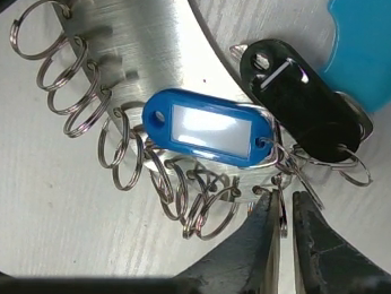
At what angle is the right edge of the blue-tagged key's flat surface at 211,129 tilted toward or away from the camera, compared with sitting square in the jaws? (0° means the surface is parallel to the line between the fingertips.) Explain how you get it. Normal (right, down, forward): x=-0.39, y=0.33, z=-0.86
Line between the fingertips: x=0.98, y=0.00, z=-0.21
Result: 12 deg toward
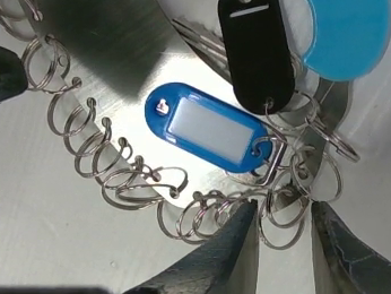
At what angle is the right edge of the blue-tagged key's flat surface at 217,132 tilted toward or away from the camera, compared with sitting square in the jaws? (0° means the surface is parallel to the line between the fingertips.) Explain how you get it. Normal (right, down, forward): x=-0.34, y=0.17, z=-0.93
Line between the fingertips: x=0.98, y=0.00, z=-0.20
Result: 8 deg toward
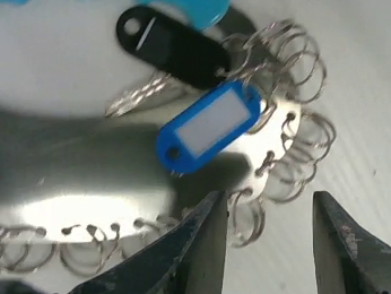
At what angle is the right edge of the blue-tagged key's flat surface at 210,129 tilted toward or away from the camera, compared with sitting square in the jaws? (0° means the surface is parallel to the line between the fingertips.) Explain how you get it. Normal (right, down, forward): x=0.07, y=0.06, z=-1.00
Line between the fingertips: x=0.98, y=-0.01, z=-0.17
Result: 14 deg away
